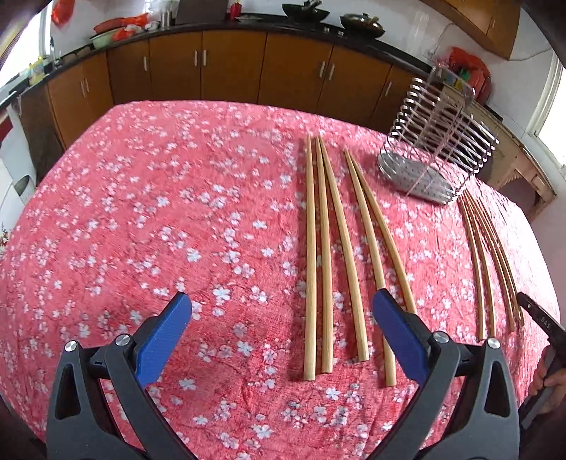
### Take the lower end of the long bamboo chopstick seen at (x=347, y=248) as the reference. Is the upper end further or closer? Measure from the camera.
Further.

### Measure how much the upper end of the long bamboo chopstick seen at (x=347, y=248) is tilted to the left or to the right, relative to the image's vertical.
Left by 11°.

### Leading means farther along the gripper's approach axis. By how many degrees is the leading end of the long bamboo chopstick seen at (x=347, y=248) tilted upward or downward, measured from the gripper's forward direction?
Up by 39°.

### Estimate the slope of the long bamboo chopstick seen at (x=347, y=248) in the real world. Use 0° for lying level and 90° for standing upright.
0°.

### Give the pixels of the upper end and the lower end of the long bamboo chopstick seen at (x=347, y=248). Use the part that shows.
(x=319, y=136) and (x=363, y=361)

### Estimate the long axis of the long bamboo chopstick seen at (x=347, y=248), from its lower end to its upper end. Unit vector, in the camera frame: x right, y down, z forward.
[-0.02, -0.81, 0.58]

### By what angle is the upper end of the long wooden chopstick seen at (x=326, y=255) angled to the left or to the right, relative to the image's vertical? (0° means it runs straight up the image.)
Left by 2°.

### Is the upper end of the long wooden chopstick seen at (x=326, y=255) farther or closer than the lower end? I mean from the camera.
Farther.

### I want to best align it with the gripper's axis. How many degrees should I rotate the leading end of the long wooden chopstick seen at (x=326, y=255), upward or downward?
Turn it down by 38°.

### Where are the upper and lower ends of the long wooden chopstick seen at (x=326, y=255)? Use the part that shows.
(x=317, y=137) and (x=326, y=372)

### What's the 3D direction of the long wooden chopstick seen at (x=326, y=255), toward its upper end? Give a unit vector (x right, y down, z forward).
[0.07, -0.80, 0.59]

